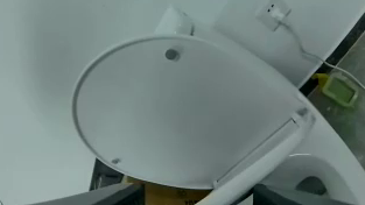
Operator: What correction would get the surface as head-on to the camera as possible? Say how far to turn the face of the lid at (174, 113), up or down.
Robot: Turn it 43° up
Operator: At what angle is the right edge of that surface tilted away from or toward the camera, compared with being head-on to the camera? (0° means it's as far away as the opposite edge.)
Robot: 3° away
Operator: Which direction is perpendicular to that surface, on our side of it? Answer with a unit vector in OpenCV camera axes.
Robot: (0.08, 0.64, -0.77)
